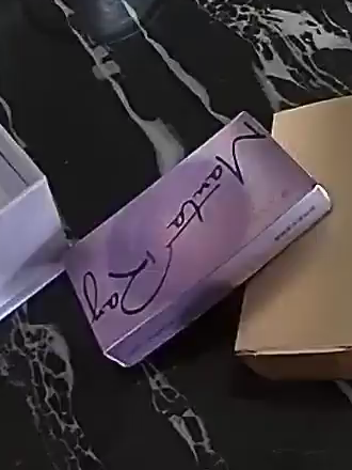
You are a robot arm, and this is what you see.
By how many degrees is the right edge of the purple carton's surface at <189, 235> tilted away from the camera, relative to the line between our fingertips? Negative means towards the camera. -30
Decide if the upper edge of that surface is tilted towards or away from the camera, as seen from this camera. away
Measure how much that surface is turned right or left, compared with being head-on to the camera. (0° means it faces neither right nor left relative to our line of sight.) 32 degrees left
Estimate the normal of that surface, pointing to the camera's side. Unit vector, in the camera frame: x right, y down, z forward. [-0.49, -0.46, -0.74]
